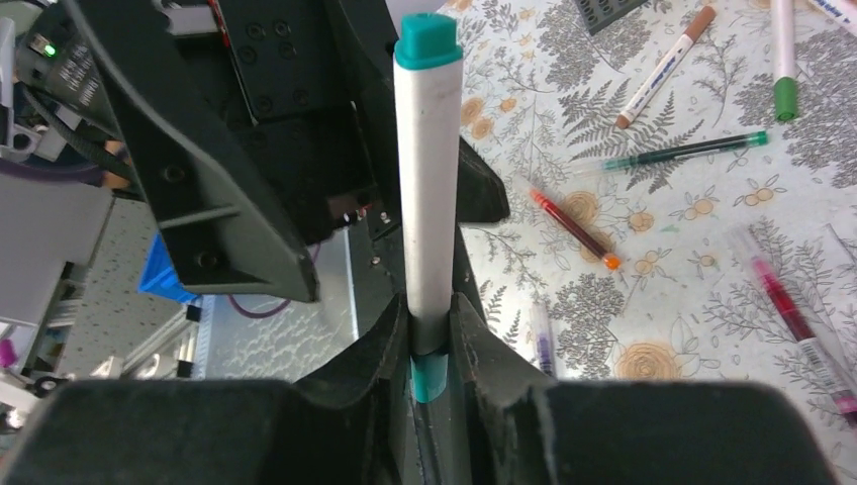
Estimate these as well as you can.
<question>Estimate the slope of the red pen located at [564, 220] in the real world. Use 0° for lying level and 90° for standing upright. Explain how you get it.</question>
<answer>Ends: left [513, 176]; right [617, 267]
Axis, right to left (right, down, forward): [-0.38, -0.56, 0.73]
Up: [-0.61, -0.39, -0.68]
Result: 2°</answer>
